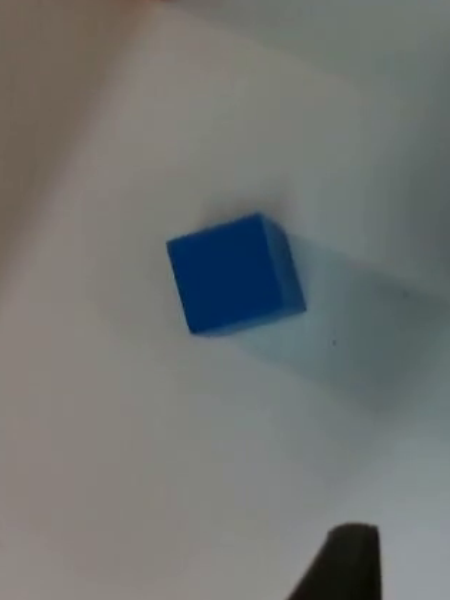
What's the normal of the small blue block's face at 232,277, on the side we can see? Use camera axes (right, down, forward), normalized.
x=-0.24, y=-0.07, z=-0.97

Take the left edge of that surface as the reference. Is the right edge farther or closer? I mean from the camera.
closer

